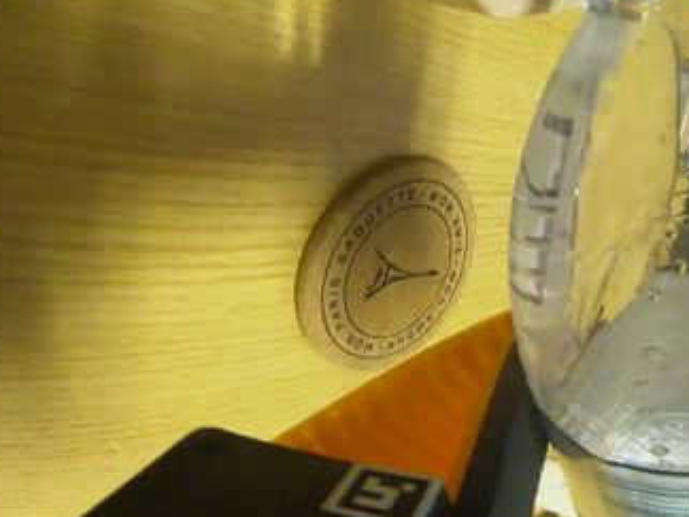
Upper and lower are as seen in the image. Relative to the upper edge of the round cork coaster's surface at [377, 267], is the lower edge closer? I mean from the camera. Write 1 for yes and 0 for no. 0
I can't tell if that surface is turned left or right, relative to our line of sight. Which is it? right
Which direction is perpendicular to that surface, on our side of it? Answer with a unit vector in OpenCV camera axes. x=0.70, y=0.35, z=-0.62
